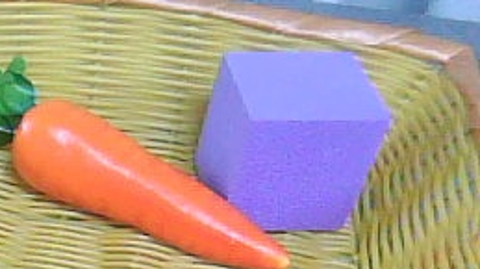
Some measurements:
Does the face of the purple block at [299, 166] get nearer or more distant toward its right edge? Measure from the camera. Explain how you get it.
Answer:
Normal (right, down, forward): x=0.22, y=0.56, z=-0.80
Result: more distant
